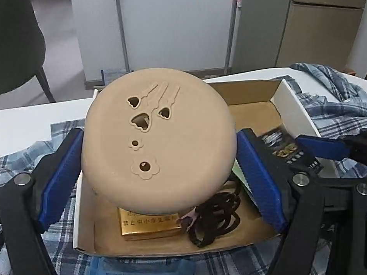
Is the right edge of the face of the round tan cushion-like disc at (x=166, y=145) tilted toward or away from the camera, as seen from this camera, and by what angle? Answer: 3 deg away
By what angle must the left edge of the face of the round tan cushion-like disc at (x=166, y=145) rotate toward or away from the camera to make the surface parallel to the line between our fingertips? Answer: turn it 1 deg away from the camera
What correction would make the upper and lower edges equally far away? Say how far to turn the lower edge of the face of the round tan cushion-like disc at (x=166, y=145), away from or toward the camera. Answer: turn it 21 deg away from the camera
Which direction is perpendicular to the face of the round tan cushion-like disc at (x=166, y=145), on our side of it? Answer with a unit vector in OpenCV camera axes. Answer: [0.11, -0.39, -0.91]
